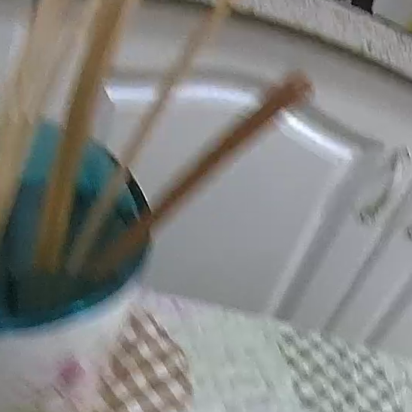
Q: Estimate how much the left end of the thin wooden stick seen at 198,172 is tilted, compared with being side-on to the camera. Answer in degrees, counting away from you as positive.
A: 7
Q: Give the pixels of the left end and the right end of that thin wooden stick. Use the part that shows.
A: 97,277 and 308,79
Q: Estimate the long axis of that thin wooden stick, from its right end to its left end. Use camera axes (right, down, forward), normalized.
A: (-0.70, 0.69, 0.15)
